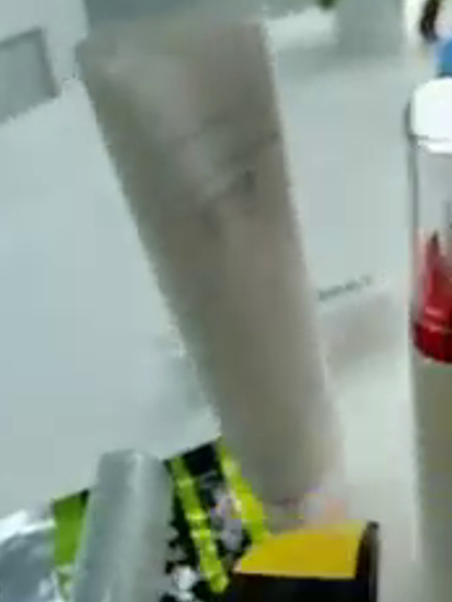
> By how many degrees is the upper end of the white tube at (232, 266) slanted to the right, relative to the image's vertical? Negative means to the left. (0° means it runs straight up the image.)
-14
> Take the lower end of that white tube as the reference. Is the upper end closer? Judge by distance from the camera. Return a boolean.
True
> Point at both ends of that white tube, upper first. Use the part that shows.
(180, 11) and (309, 516)
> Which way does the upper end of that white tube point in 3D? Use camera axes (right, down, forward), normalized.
[-0.24, -0.81, -0.53]
